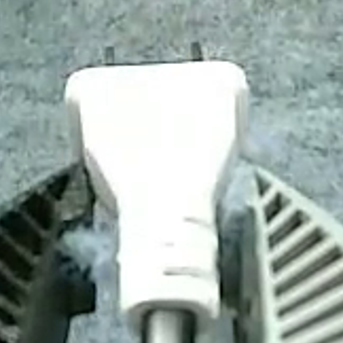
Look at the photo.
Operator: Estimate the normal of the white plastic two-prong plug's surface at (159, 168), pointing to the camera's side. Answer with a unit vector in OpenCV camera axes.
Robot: (-0.08, -0.54, -0.84)
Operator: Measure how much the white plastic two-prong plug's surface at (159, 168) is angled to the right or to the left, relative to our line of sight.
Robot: to the left by 6 degrees
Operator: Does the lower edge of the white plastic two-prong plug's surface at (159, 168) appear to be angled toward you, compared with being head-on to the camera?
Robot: yes
